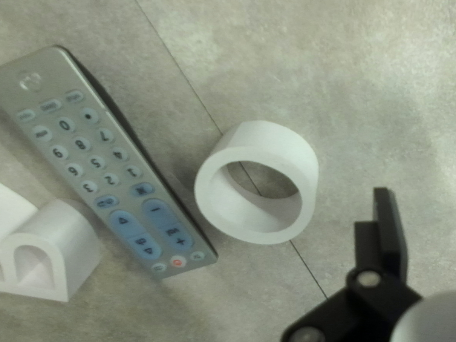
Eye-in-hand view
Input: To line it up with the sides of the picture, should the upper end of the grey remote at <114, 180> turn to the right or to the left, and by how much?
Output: Turn it 40 deg right.
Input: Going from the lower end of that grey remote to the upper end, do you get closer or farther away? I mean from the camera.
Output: Closer.
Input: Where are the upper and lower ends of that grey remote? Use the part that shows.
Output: <14, 60> and <194, 277>
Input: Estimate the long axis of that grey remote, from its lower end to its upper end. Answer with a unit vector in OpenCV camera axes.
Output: (-0.48, -0.80, -0.37)
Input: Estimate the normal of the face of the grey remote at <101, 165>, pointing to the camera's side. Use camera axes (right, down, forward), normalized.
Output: (-0.18, 0.49, -0.85)
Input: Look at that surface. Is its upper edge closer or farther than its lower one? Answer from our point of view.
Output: Closer.
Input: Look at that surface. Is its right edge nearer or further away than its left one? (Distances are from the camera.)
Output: Nearer.
